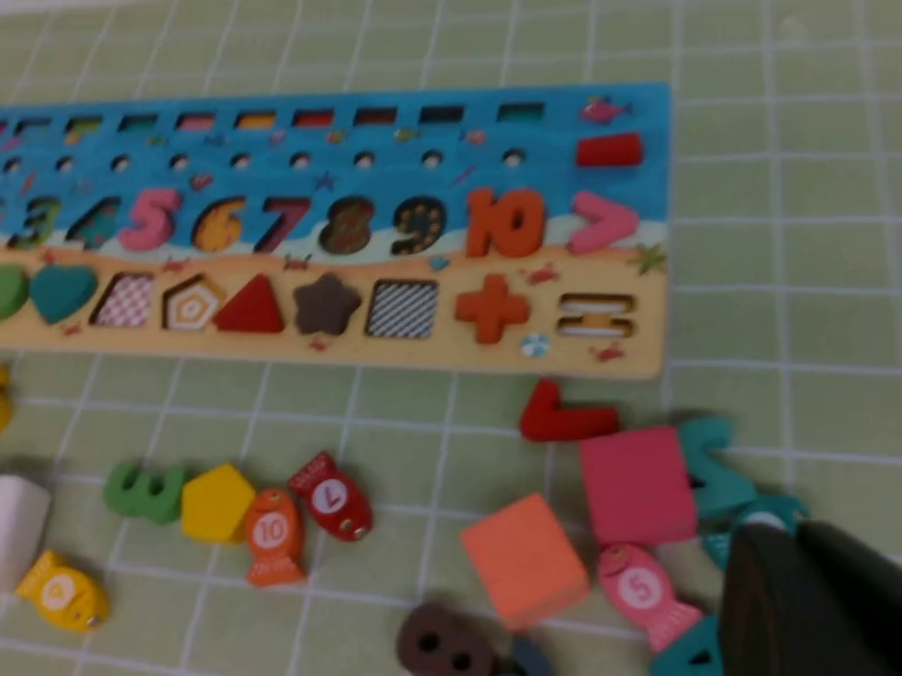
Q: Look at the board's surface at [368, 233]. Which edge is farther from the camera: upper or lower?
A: upper
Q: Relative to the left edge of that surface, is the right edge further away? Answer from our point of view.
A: no
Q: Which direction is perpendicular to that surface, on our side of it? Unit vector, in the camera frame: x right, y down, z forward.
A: (-0.19, -0.53, -0.83)
